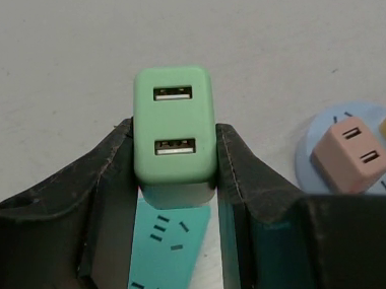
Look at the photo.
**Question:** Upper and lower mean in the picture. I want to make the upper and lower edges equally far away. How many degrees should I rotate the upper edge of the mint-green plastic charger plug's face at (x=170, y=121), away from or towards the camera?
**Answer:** Turn it 22 degrees towards the camera

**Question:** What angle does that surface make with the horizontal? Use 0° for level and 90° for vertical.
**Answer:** 10 degrees

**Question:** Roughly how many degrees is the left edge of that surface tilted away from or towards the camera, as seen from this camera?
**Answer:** 3 degrees away from the camera

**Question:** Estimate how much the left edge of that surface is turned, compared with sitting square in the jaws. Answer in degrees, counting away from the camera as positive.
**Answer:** -1

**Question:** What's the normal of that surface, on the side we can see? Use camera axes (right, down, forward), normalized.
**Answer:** x=0.00, y=-0.32, z=-0.95

